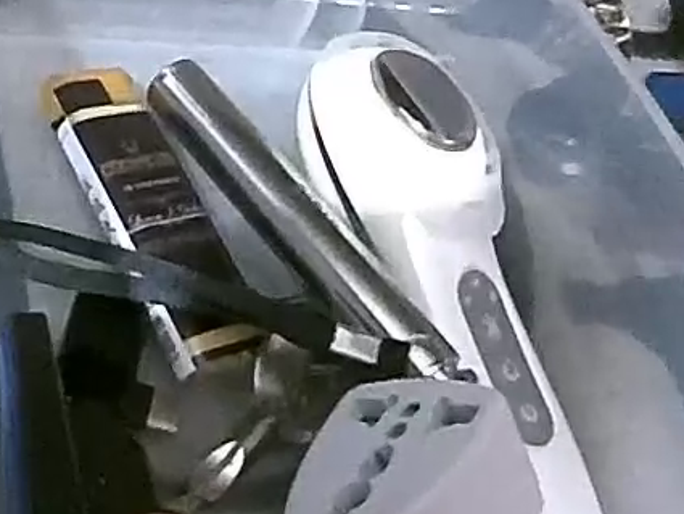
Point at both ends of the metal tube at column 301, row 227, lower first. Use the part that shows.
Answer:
column 440, row 382 and column 157, row 74
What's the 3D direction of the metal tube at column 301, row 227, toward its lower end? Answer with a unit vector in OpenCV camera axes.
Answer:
(0.65, 0.68, -0.33)
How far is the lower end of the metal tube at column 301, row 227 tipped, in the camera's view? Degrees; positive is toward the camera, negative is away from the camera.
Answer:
24
